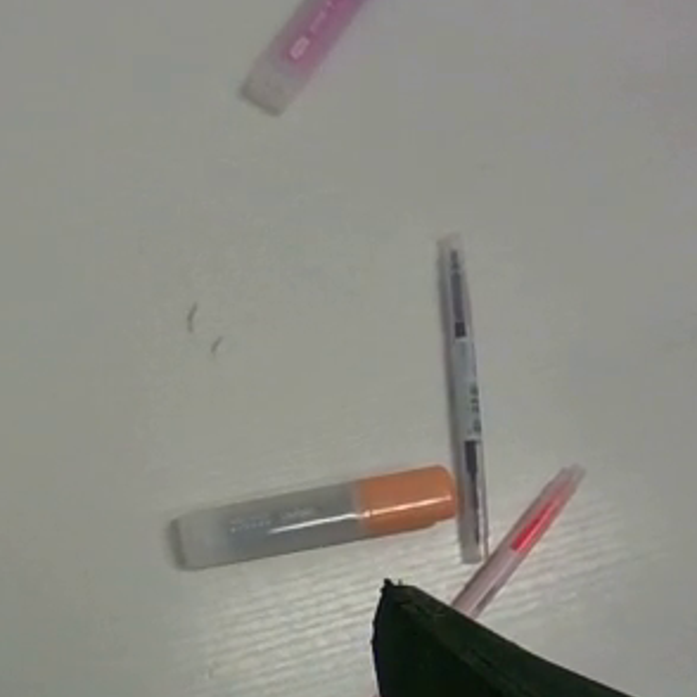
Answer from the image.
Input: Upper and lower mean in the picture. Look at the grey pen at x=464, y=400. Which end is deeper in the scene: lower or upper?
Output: the upper end
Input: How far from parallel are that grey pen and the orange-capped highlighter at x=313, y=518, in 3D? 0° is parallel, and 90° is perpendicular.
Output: 80 deg
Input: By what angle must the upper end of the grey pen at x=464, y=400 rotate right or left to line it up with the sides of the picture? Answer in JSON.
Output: {"turn": "right", "degrees": 5}
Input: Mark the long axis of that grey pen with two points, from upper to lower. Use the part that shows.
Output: x=449, y=236 and x=478, y=562
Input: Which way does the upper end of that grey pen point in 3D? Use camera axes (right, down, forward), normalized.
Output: (-0.07, -0.93, 0.35)
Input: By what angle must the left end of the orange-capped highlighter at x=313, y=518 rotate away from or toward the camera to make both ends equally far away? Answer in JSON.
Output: {"turn": "away", "degrees": 12}
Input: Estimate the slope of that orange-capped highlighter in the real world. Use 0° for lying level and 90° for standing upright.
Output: 5 deg
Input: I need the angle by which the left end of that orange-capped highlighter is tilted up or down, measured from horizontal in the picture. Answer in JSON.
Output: {"direction": "down", "degrees": 11}
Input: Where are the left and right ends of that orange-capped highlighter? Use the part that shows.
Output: x=177, y=544 and x=455, y=491
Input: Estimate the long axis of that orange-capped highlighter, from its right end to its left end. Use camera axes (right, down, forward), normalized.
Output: (-0.95, 0.16, -0.26)
